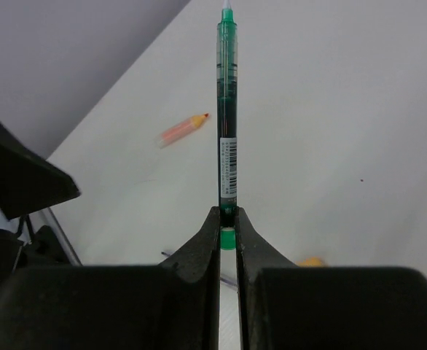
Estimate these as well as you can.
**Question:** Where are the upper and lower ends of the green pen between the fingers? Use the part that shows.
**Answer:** x=228, y=0 and x=227, y=226

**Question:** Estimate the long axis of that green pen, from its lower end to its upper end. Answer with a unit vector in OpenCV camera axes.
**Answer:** [-0.01, -0.98, -0.21]

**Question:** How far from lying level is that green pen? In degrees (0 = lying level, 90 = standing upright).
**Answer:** 35 deg.

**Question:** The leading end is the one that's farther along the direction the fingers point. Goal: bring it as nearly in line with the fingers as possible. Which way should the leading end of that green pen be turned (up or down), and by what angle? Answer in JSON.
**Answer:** {"turn": "down", "degrees": 53}

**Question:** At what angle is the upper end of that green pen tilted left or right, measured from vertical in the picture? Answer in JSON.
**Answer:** {"direction": "none", "degrees": 0}

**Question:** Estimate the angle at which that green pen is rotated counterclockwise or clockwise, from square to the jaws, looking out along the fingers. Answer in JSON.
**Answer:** {"direction": "clockwise", "degrees": 1}

